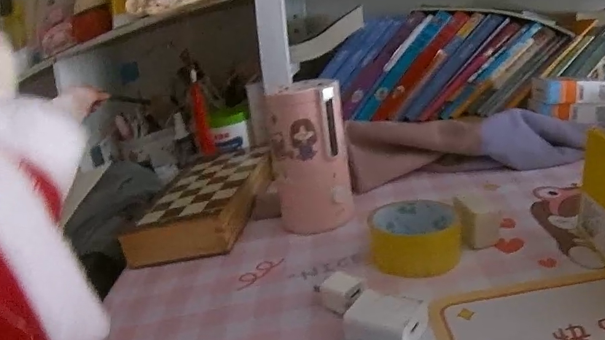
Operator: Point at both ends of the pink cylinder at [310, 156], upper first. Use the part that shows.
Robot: [302, 81] and [322, 231]
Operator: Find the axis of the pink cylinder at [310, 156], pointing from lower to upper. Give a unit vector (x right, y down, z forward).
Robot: (-0.17, -0.94, -0.31)
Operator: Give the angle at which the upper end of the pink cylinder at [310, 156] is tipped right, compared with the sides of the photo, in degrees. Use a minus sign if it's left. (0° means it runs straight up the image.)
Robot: -8
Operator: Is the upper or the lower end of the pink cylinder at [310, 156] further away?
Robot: Lower.
